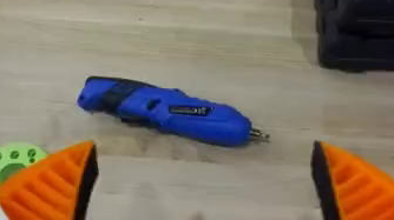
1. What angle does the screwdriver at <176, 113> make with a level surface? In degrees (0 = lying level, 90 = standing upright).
2 deg
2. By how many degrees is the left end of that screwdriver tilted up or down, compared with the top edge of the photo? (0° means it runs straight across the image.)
up by 15 deg
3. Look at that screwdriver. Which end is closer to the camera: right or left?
the right end
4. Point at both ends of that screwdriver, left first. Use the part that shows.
<81, 87> and <268, 139>
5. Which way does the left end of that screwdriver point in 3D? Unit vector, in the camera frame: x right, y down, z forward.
[-0.95, -0.26, 0.15]
